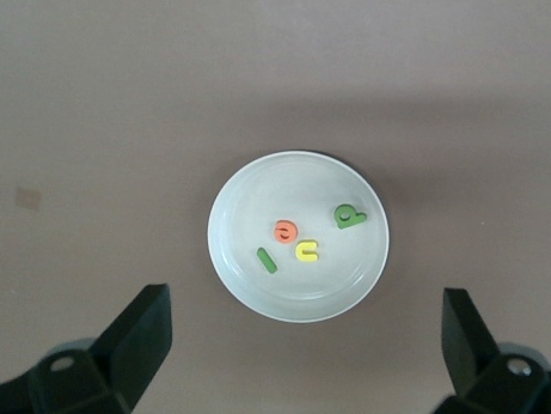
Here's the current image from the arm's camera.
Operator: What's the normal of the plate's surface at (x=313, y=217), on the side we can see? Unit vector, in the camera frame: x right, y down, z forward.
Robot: [-0.17, 0.32, -0.93]
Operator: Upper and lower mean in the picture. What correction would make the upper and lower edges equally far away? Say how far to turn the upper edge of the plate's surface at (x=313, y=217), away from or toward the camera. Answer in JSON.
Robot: {"turn": "away", "degrees": 20}
